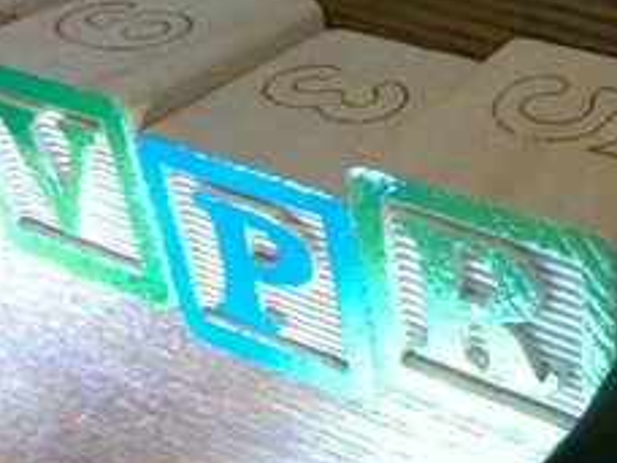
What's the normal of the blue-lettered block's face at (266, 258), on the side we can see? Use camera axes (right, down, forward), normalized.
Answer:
x=-0.66, y=0.52, z=-0.54
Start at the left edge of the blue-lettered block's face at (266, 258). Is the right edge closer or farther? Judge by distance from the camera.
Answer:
Closer.
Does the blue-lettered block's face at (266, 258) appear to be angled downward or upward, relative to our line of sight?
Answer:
Down.
